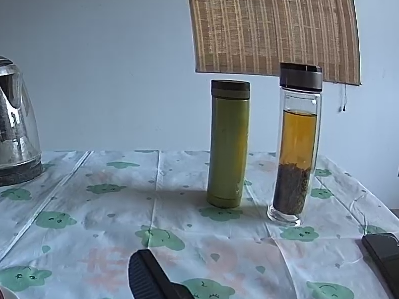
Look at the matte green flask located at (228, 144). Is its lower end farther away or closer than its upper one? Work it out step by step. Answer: Ends: lower (221, 208); upper (231, 80)
Axis, upper to lower (right, down, forward): (-0.07, 0.96, 0.26)
Result: farther away
